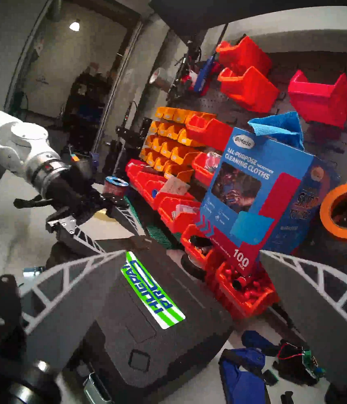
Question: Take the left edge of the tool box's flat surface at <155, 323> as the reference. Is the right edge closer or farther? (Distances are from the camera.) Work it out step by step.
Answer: Normal (right, down, forward): [0.36, -0.88, -0.31]
Result: Farther

